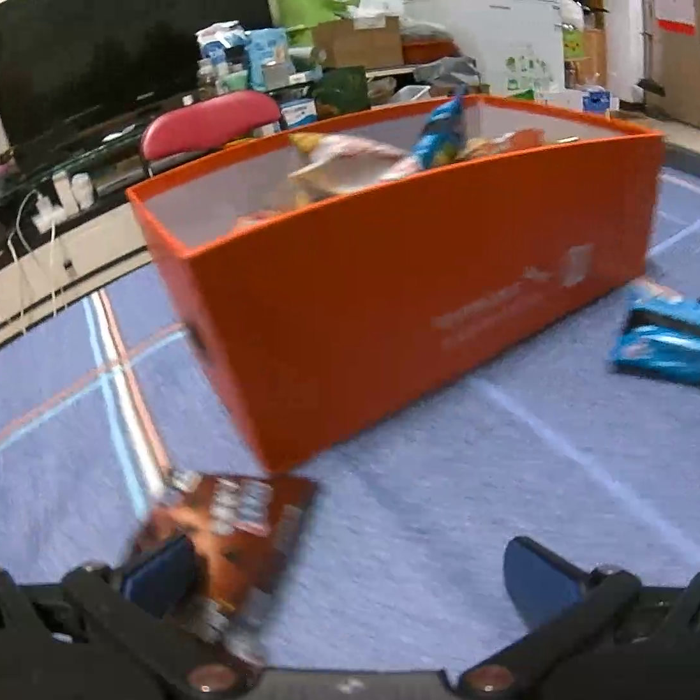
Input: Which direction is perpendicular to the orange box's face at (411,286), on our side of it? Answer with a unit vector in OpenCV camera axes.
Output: (0.50, 0.45, -0.74)
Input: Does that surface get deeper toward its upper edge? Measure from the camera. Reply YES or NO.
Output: NO
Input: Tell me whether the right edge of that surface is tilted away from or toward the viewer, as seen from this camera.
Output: Away
